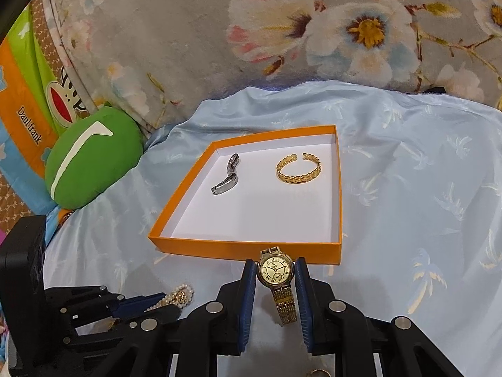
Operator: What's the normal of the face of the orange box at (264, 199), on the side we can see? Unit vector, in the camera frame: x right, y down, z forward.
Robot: (-0.31, -0.73, -0.61)
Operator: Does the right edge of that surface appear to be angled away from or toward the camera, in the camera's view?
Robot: Toward the camera
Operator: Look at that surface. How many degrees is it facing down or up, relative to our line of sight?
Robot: 47° up
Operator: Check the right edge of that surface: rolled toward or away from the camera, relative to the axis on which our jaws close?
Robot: Toward the camera
